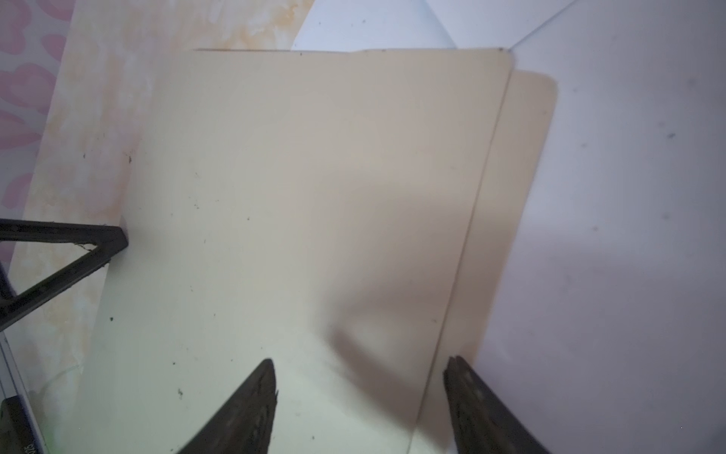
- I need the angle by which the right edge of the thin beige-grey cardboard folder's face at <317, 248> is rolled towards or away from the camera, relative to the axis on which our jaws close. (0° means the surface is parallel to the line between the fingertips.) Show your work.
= Normal (right, down, forward): x=-0.40, y=-0.06, z=-0.91
Line between the fingertips: x=1.00, y=0.00, z=0.02
Result: towards by 25 degrees
